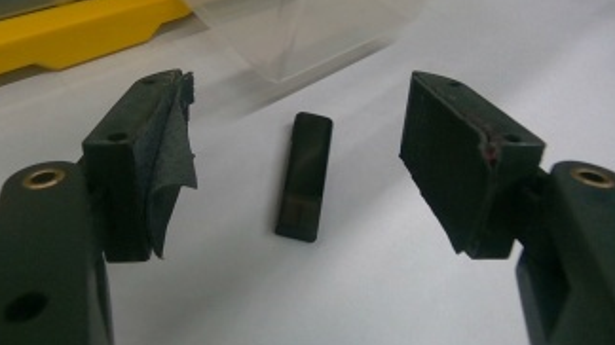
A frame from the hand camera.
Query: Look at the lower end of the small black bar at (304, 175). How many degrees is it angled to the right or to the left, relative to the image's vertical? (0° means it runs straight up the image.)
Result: 8° left
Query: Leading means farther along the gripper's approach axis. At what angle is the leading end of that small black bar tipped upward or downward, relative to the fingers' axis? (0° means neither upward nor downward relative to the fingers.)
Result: 31° up
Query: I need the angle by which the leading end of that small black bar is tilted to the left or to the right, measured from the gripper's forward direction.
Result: 11° right
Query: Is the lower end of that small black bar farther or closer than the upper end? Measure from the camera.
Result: Closer
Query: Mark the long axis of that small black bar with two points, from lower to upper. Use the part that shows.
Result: (295, 238) and (313, 114)
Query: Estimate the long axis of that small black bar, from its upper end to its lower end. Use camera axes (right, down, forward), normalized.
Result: x=-0.11, y=0.80, z=-0.59
